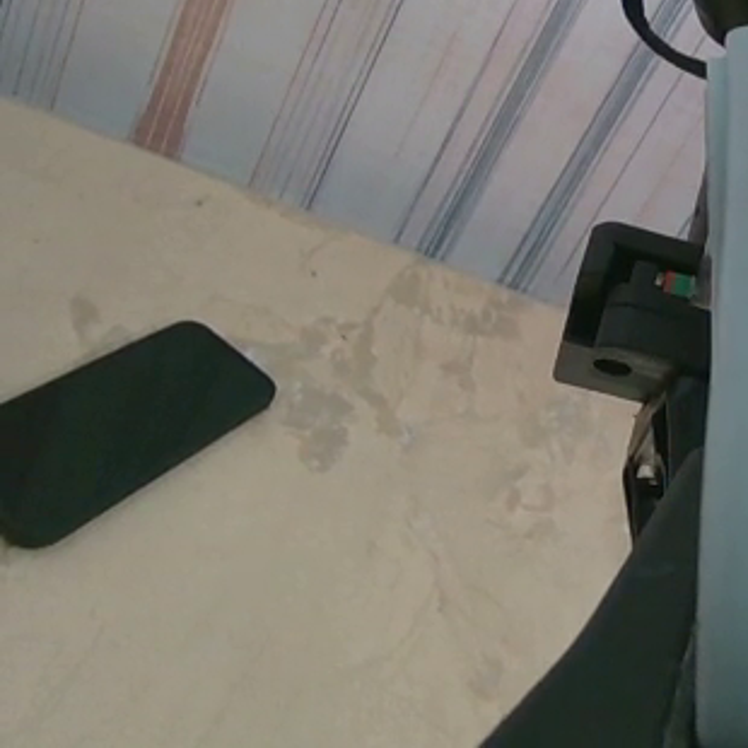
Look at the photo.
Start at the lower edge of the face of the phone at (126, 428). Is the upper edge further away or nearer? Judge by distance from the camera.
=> Further away.
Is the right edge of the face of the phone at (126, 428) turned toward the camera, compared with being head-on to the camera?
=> No.
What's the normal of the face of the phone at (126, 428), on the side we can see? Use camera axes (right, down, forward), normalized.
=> [0.36, -0.63, -0.69]
